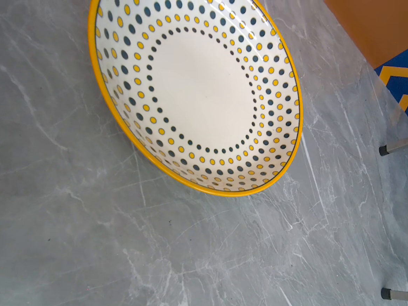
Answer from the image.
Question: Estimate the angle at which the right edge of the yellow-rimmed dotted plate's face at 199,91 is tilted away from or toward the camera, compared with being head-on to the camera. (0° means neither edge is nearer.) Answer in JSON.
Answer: {"direction": "away", "degrees": 28}

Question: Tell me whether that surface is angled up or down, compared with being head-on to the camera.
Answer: up

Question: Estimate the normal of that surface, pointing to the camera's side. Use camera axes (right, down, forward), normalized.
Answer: (0.42, -0.30, -0.86)

